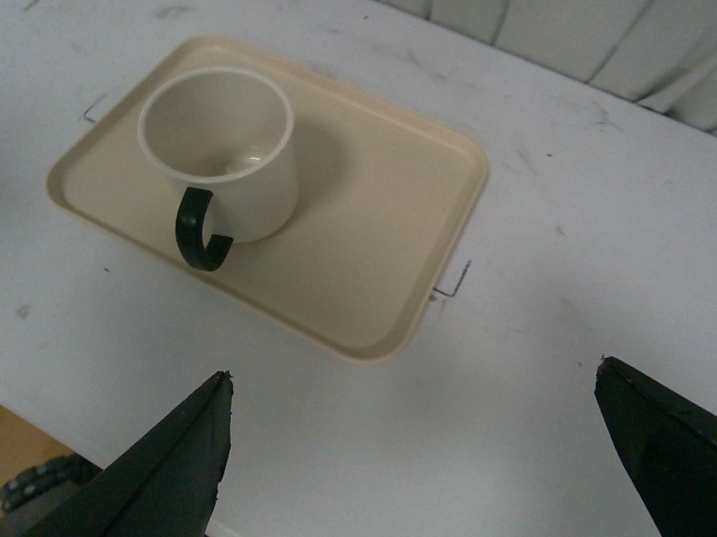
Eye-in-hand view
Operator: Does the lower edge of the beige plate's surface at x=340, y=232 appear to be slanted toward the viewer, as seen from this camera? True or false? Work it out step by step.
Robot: Normal (right, down, forward): x=0.08, y=-0.44, z=-0.89
Result: True
